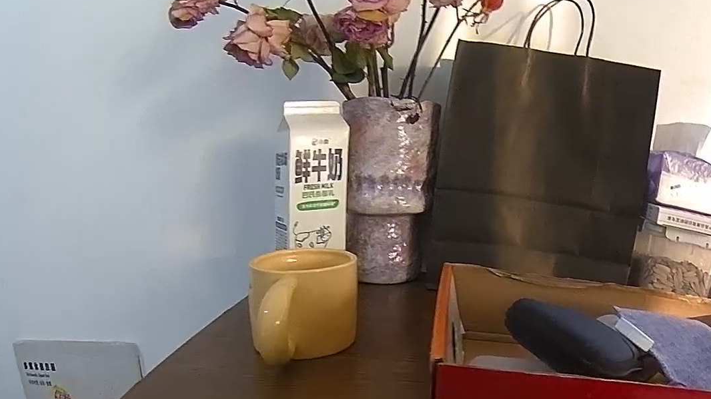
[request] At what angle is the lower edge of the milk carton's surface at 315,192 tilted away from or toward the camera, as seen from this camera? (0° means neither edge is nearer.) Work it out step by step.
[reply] Normal (right, down, forward): (0.39, 0.08, -0.92)
Result: 3° away from the camera
